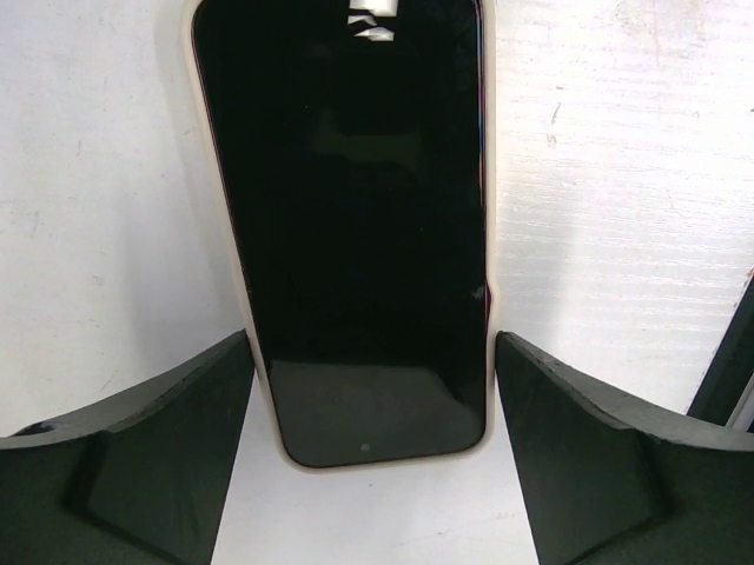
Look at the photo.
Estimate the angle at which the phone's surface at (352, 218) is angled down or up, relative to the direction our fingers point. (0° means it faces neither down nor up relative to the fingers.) 27° up
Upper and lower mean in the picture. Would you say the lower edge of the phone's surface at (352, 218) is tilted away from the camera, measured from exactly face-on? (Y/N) Y
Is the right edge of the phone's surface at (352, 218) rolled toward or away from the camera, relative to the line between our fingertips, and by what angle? 3° away from the camera
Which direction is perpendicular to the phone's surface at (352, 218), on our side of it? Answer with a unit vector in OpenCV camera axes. x=0.04, y=0.38, z=-0.92
